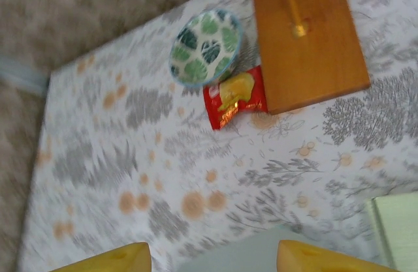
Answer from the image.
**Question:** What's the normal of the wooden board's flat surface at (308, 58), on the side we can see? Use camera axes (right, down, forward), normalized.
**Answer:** (-0.52, -0.27, -0.81)

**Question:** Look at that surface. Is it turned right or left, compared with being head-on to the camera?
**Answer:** Left

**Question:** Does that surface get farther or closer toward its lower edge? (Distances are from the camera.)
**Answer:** Closer

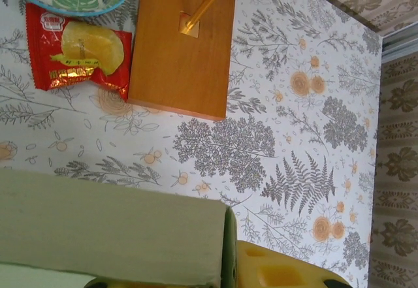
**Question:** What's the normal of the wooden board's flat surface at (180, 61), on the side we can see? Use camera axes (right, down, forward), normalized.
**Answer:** (0.44, -0.09, -0.89)

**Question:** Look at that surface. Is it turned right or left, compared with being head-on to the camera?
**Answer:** Right

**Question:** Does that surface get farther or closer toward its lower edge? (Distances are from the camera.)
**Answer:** Closer

